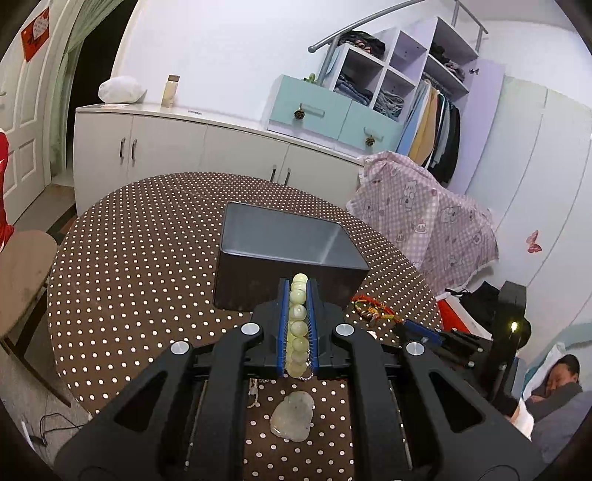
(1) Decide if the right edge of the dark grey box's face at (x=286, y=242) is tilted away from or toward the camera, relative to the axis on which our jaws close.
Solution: Away
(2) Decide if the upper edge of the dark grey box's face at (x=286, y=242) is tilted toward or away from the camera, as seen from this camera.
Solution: Away
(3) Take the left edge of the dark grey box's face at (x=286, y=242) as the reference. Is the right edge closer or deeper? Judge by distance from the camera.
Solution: Deeper
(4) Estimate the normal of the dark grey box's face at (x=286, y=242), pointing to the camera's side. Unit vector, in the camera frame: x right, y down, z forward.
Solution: x=0.30, y=-0.83, z=-0.48
